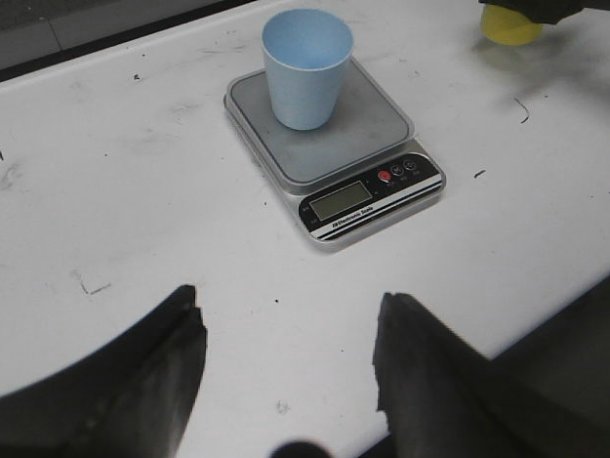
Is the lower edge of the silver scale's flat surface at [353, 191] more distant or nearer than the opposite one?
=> Nearer.
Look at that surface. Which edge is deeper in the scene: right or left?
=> The right edge.
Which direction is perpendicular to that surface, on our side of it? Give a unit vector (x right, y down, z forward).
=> (0.12, -0.41, -0.90)
